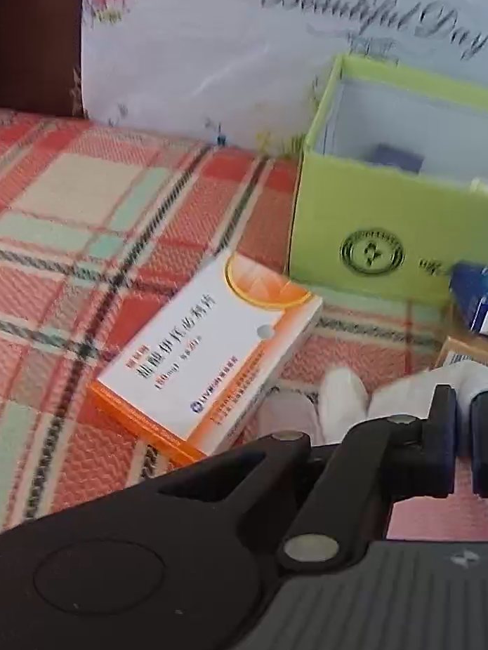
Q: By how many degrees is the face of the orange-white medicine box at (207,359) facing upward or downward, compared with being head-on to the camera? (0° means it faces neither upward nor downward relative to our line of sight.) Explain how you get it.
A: Normal (right, down, forward): x=0.04, y=-0.62, z=-0.78
Result: 35° upward
